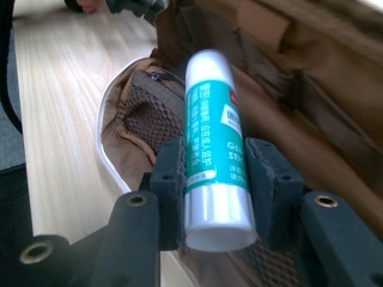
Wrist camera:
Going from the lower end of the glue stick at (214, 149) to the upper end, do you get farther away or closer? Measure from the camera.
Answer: Farther away
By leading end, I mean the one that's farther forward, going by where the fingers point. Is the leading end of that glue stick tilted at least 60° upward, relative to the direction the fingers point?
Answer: Nope
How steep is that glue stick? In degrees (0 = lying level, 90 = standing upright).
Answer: 2°
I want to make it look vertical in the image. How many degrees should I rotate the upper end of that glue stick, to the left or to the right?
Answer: Turn it 2° to the right
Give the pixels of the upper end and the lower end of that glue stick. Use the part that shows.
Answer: (210, 50) and (217, 251)
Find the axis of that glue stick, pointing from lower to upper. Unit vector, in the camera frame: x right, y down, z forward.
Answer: (0.02, -0.82, 0.57)
